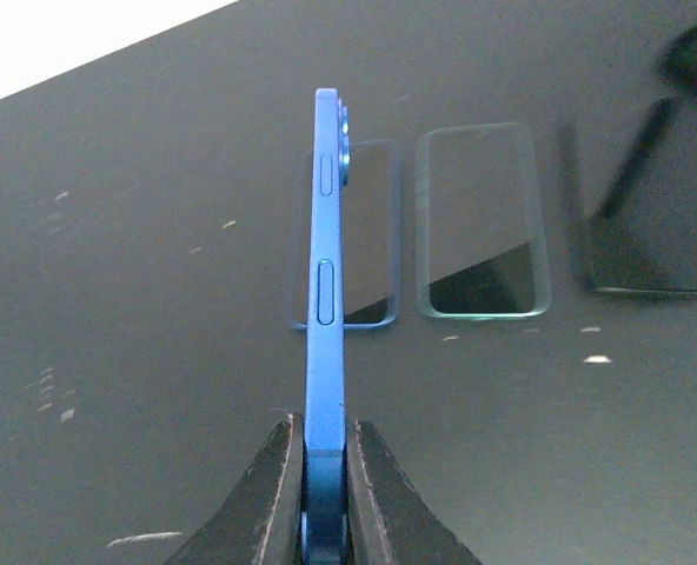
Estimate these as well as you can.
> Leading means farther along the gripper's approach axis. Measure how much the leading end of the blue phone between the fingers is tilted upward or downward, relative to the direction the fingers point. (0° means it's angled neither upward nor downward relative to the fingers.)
Up by 32°
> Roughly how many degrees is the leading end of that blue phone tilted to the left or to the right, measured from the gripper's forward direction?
Right by 1°
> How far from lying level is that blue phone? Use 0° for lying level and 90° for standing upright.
6°
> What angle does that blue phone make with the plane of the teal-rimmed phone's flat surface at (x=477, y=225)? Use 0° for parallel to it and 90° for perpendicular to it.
7°
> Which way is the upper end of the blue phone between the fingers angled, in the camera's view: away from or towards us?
Away
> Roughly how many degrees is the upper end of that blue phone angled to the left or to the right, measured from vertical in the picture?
Right by 1°
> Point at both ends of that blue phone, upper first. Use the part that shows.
(x=331, y=88) and (x=322, y=564)
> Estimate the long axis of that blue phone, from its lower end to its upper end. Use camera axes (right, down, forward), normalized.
[-0.01, -0.84, 0.55]
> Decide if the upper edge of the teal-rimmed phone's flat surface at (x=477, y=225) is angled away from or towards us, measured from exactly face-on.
Away
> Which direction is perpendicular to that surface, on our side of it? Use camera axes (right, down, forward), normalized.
[-0.16, -0.43, -0.89]
